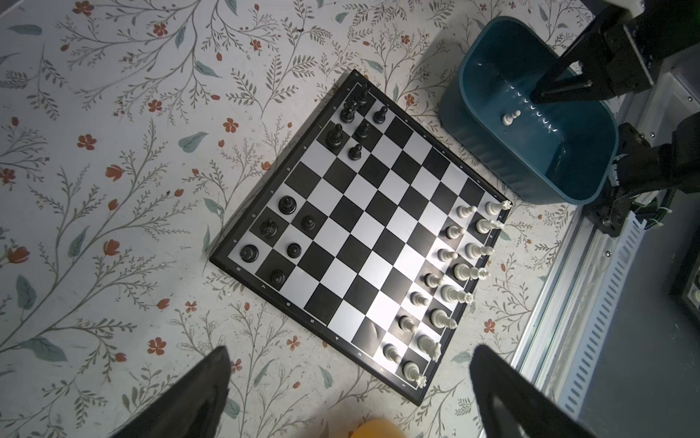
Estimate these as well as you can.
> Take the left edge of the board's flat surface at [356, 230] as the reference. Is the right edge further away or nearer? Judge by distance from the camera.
Further away.
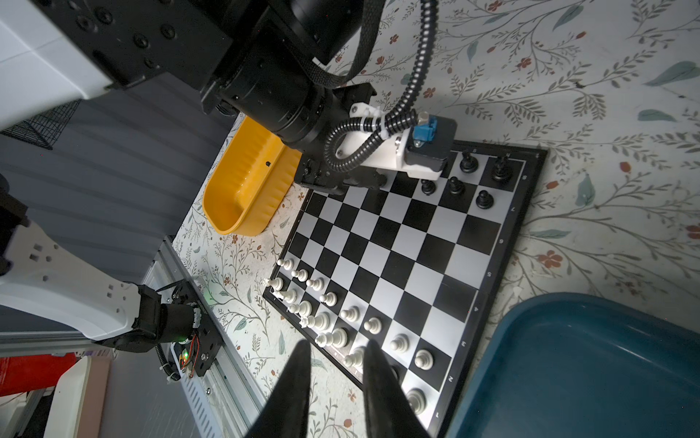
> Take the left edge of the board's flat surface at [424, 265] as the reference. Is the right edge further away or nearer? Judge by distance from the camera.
Nearer.
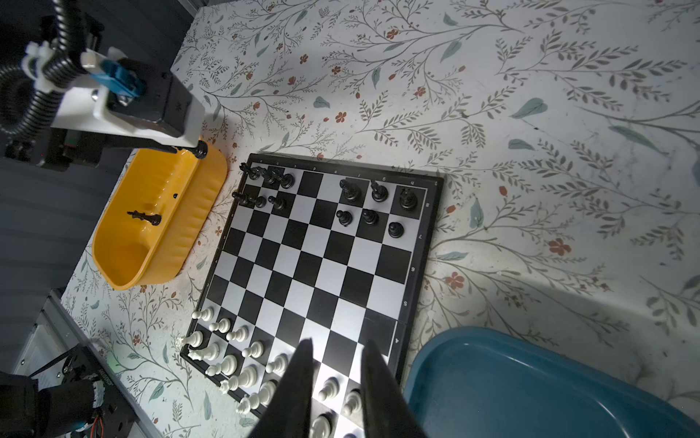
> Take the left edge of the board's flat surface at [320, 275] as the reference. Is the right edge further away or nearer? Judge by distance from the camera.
Nearer.
